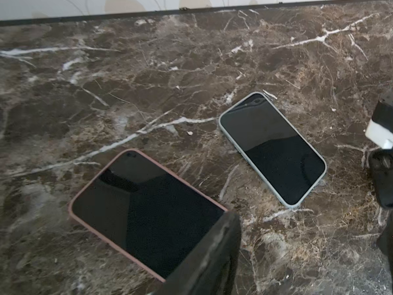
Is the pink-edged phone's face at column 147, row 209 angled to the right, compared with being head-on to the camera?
nope
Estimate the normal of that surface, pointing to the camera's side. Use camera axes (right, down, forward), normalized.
[-0.21, -0.34, -0.92]
